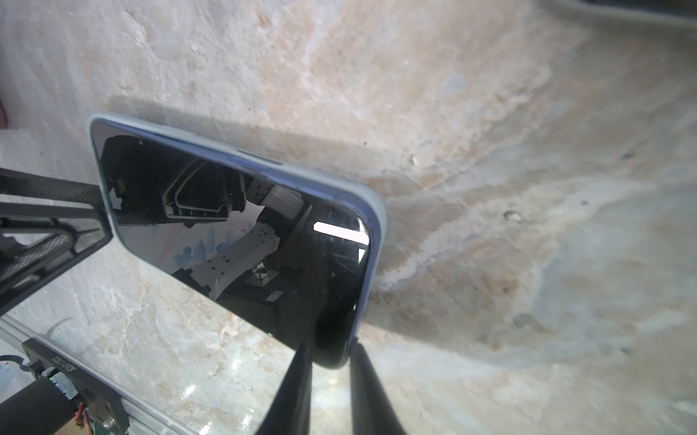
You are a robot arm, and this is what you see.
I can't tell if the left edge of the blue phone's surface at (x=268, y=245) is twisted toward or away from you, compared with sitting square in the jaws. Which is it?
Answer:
Away.
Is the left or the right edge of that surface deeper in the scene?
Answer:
Left.
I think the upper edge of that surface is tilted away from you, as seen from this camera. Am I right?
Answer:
No.
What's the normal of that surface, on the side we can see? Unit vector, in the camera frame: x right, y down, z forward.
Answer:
[-0.33, 0.30, -0.90]
